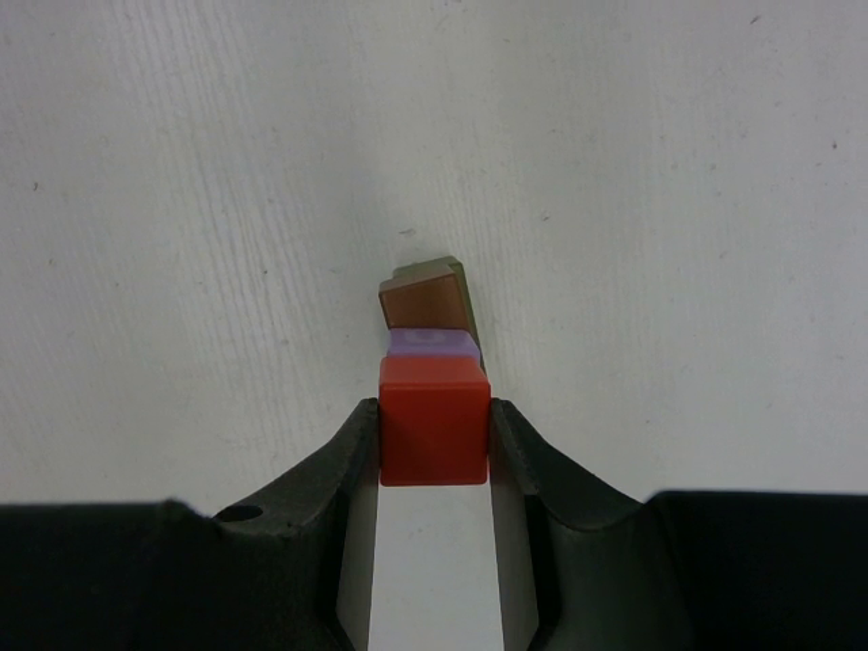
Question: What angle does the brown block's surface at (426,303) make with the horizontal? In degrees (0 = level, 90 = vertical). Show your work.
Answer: Normal (right, down, forward): x=0.02, y=0.15, z=-0.99
Up: x=0.08, y=0.22, z=-0.97
Result: 5°

